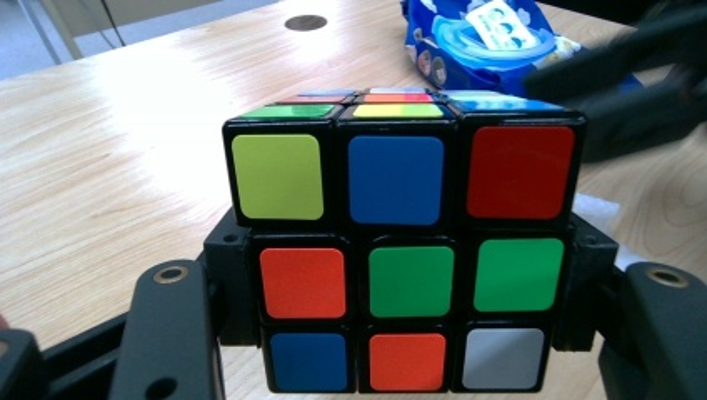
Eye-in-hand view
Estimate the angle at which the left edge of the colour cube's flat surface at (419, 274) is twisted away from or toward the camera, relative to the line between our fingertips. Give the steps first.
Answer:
Normal (right, down, forward): x=-0.09, y=0.33, z=-0.94
Line between the fingertips: x=1.00, y=0.00, z=0.00
Result: 5 degrees away
